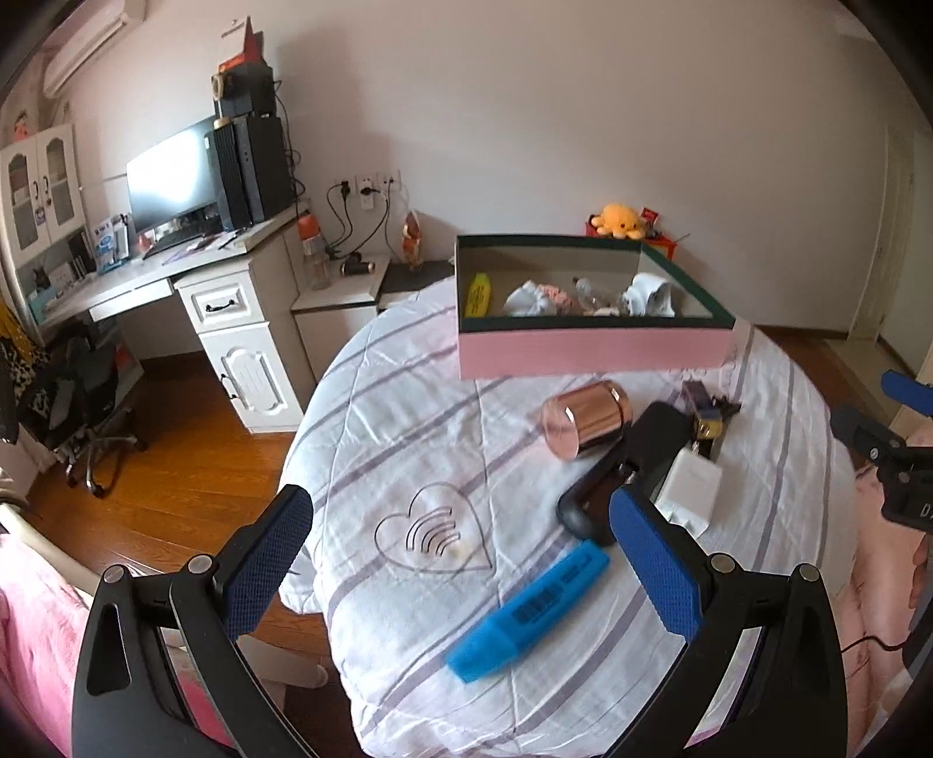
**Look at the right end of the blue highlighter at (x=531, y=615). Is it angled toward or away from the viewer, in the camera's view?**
Away from the viewer.

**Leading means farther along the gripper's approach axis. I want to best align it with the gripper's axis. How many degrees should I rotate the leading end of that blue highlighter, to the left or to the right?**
Turn it 53 deg to the left.

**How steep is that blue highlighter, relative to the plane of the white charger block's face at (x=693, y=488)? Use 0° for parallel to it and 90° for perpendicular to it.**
3 deg.

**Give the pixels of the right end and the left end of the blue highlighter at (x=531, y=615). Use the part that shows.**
(x=599, y=546) and (x=456, y=675)

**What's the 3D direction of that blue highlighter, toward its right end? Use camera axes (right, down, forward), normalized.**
x=0.76, y=-0.40, z=0.52

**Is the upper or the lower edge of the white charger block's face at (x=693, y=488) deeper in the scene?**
The upper edge.

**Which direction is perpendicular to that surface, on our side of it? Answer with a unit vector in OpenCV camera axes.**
x=-0.03, y=-0.77, z=-0.64

